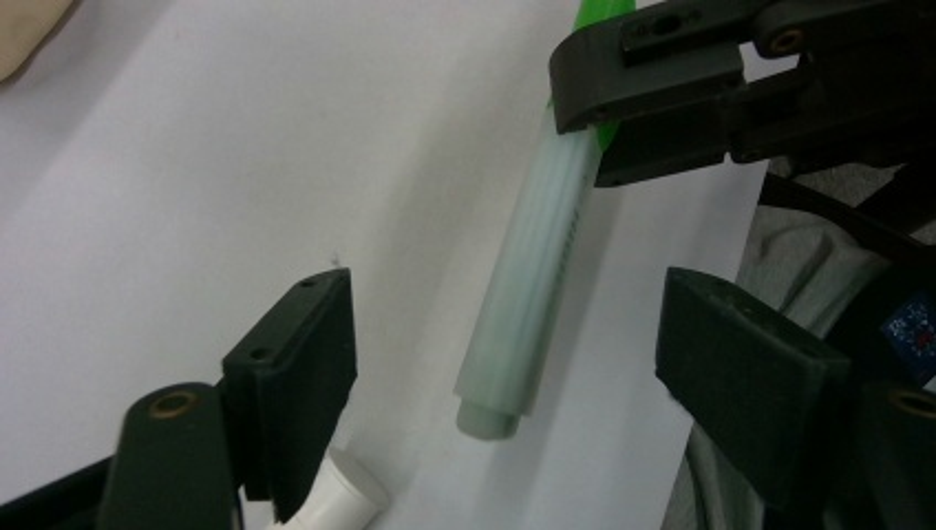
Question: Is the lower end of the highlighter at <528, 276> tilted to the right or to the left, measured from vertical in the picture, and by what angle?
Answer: left by 16 degrees

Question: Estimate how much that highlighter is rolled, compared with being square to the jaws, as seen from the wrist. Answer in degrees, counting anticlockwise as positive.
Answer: -20

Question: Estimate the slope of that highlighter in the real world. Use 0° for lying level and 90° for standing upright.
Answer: 5 degrees

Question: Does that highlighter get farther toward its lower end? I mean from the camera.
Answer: no

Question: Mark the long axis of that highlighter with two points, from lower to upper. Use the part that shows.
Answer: <479, 438> and <576, 111>

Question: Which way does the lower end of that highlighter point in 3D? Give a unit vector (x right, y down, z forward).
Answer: x=-0.30, y=0.93, z=-0.20

